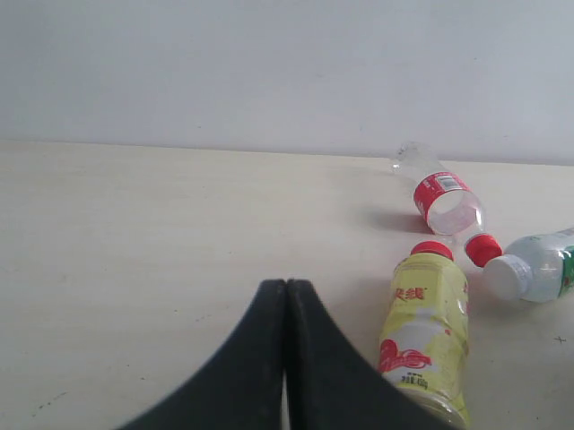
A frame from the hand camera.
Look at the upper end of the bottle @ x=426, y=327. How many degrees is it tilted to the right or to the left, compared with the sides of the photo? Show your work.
Ends: upper x=429, y=241; lower x=423, y=422
Result: 2 deg right
